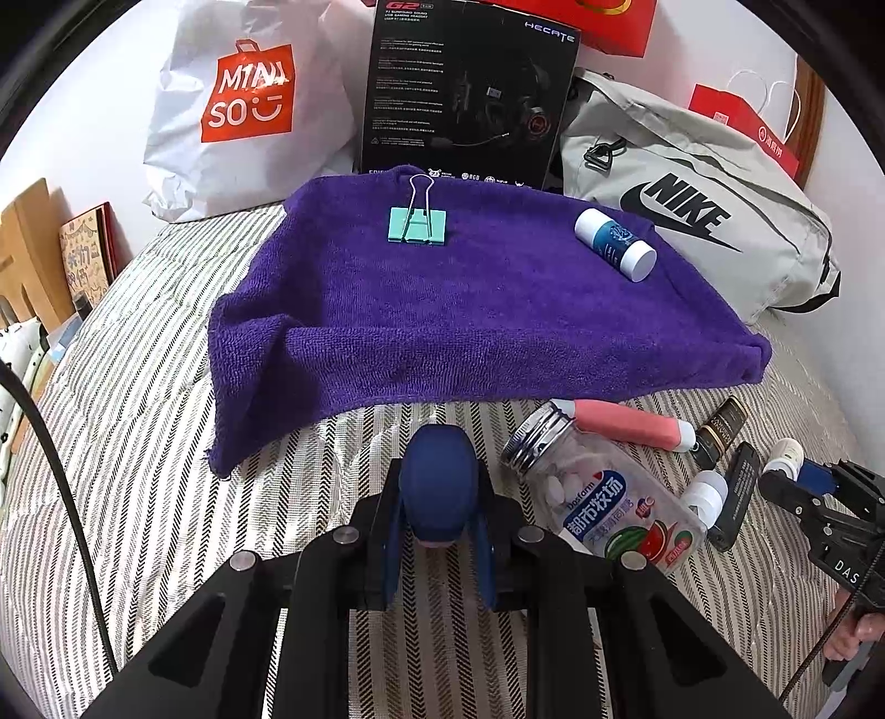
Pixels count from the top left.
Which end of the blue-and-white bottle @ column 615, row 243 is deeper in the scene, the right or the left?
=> the left end
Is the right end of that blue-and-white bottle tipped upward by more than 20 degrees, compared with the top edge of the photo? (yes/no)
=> no
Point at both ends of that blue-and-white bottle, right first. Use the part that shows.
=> column 650, row 272 and column 577, row 217
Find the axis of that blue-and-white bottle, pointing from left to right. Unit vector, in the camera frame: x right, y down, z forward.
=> [0.47, 0.69, -0.56]
